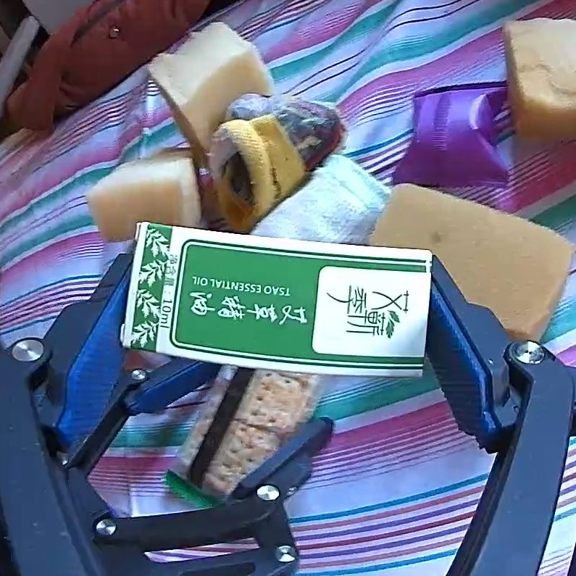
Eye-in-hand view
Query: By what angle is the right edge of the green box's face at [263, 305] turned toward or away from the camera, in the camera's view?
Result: toward the camera by 5°
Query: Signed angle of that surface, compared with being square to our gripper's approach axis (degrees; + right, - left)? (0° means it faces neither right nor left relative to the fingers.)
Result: -5
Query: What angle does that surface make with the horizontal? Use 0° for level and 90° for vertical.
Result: 29°
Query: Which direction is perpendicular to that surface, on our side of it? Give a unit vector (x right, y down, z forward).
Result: x=-0.04, y=-0.03, z=-1.00
